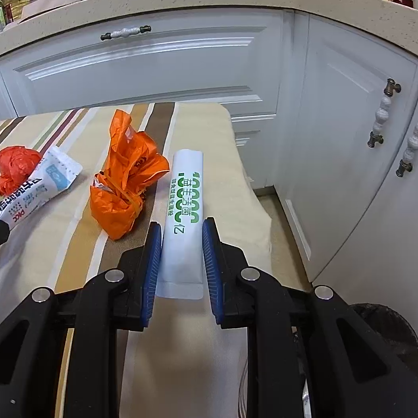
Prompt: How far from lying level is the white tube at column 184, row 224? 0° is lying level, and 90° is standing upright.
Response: 14°

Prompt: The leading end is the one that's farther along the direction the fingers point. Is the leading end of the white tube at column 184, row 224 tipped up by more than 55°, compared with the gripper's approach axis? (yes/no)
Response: no

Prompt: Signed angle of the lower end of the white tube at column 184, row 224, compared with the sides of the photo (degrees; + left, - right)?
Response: 3

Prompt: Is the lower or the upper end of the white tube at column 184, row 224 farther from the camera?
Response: the upper end

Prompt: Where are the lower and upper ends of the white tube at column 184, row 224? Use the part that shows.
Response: column 180, row 299 and column 188, row 149

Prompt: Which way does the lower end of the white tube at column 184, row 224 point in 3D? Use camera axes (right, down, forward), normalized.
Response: [0.00, 0.90, -0.44]

